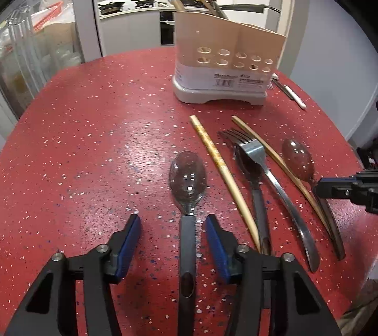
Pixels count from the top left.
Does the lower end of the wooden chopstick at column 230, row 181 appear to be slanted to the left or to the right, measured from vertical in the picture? To the right
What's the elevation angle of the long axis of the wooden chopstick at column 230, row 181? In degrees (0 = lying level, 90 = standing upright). 1°
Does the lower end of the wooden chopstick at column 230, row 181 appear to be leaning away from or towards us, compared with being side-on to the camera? Towards us
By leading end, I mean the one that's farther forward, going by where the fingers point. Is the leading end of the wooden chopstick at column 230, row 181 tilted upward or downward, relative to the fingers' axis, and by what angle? Upward by 45°
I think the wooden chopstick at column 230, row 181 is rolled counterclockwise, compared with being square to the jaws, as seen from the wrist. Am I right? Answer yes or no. Yes
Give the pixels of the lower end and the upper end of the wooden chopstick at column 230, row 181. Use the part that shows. column 261, row 251 and column 191, row 115
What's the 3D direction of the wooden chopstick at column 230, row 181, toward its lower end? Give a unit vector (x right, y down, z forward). [0.36, 0.80, -0.48]
